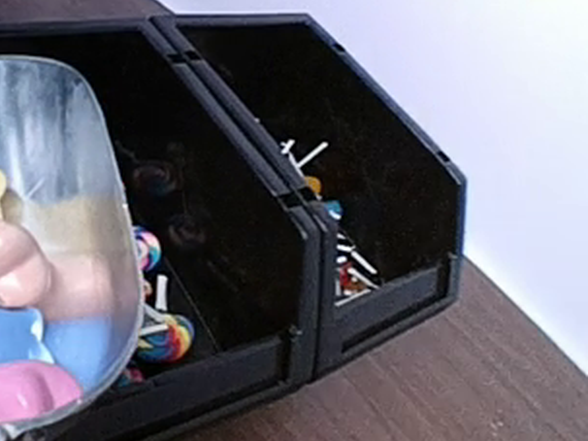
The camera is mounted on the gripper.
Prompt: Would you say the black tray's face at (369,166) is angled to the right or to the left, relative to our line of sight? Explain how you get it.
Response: Normal (right, down, forward): [-0.63, 0.13, -0.76]
Result: Left

